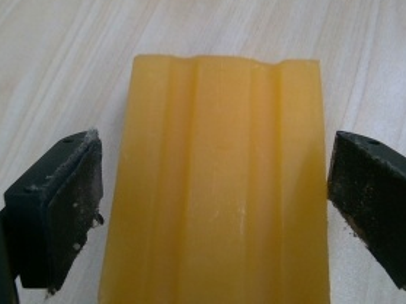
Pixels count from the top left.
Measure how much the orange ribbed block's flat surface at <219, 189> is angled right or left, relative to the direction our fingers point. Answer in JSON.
{"direction": "left", "degrees": 4}
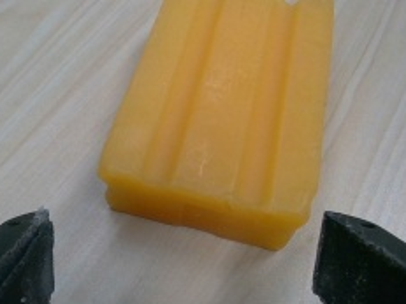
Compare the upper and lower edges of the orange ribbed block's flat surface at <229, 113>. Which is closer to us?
Lower
